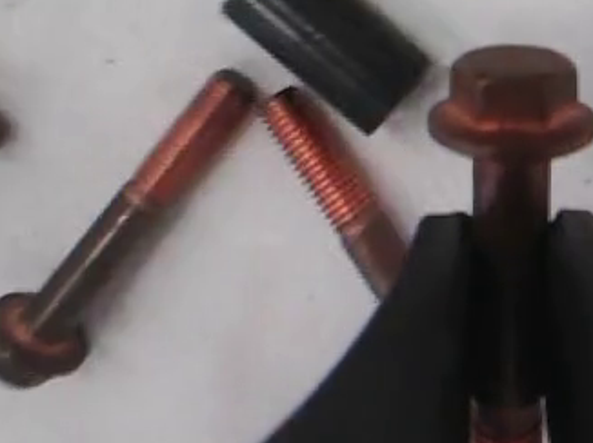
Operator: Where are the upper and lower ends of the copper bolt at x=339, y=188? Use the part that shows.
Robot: x=279, y=92 and x=399, y=285
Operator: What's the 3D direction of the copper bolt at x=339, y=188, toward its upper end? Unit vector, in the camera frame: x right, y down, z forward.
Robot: [-0.54, -0.84, -0.08]
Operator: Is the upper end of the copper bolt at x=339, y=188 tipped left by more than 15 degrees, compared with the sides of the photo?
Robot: Yes
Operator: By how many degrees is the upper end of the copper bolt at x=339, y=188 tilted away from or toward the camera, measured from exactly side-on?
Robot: Toward by 5 degrees
